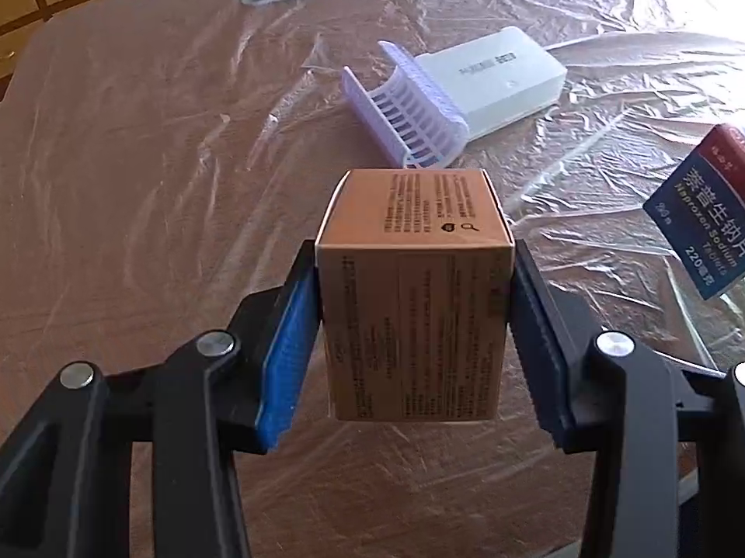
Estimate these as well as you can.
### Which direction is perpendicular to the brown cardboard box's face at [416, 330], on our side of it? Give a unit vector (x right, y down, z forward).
x=-0.06, y=0.54, z=-0.84

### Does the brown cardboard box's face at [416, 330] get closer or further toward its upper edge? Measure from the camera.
Closer.

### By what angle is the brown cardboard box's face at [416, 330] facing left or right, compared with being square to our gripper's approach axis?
0 degrees.

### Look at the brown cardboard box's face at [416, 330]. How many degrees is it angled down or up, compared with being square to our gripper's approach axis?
Down by 1 degree.

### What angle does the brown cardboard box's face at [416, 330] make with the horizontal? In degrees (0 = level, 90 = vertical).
57 degrees.

